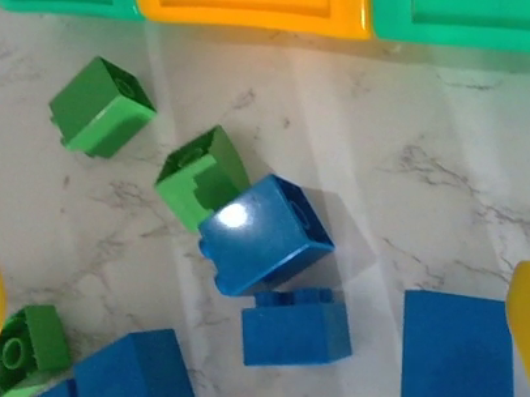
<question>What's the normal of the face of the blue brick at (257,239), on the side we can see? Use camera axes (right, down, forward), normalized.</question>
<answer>[-0.41, -0.14, -0.90]</answer>
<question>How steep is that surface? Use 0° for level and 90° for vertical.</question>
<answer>1°.</answer>
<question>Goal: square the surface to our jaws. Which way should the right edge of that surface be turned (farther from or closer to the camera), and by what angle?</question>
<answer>Turn it farther from the camera by 25°.</answer>
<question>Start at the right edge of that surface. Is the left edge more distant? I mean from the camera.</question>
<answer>Yes.</answer>
